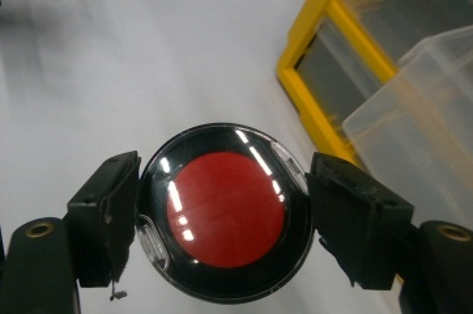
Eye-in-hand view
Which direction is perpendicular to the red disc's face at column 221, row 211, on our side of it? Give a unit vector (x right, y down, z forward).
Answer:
x=0.13, y=-0.38, z=-0.92
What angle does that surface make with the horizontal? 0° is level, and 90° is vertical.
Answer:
10 degrees
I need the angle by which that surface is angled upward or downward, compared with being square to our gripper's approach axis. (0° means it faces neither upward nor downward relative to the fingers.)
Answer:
upward by 40 degrees
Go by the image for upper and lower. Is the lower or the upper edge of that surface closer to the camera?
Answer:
the lower edge
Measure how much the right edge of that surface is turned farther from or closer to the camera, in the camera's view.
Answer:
farther from the camera by 5 degrees
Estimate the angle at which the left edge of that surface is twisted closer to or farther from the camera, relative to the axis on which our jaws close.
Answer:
0 degrees
